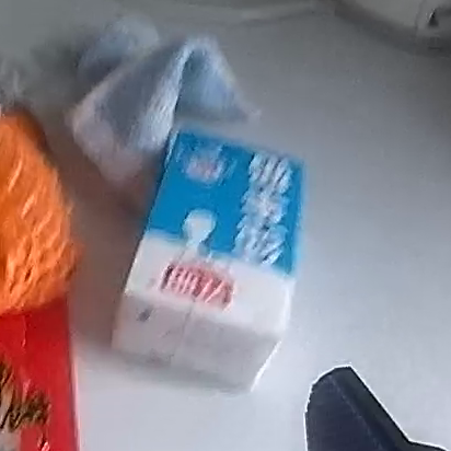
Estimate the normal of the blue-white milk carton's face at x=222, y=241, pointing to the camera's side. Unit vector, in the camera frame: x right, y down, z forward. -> [0.26, -0.68, -0.69]
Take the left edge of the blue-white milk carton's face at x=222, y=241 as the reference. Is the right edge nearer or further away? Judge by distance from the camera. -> Further away
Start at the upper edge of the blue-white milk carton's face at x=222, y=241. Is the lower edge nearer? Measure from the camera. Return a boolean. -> True
